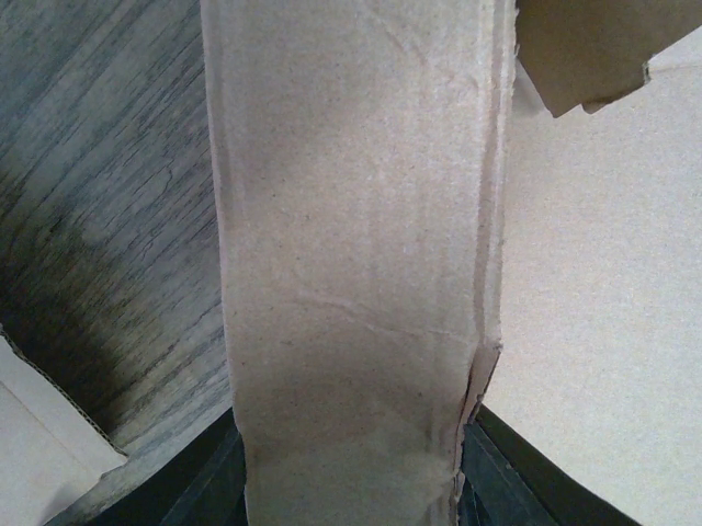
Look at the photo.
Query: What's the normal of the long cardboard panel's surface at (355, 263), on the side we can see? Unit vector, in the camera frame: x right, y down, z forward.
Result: x=0.06, y=0.22, z=-0.97
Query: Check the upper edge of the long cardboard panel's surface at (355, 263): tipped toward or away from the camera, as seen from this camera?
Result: toward
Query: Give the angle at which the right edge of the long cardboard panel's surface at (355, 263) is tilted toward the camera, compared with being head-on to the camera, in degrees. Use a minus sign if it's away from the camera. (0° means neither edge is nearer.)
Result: -4
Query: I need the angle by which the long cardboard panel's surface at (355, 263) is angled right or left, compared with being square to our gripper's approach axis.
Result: right by 4°
